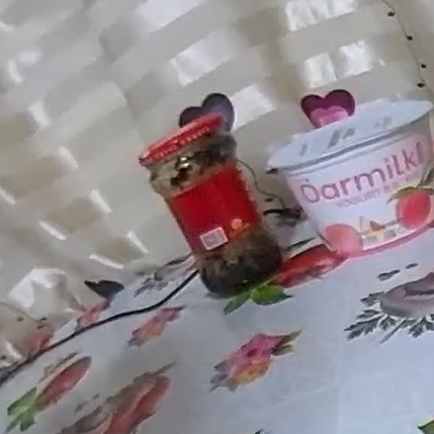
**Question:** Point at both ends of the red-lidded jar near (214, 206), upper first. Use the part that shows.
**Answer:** (182, 125) and (249, 288)

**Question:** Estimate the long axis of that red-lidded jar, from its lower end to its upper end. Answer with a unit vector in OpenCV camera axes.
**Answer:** x=-0.40, y=-0.89, z=-0.24

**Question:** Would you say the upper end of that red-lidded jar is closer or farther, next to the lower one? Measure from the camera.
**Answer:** Closer

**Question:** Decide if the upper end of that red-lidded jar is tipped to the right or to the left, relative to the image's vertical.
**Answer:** Left

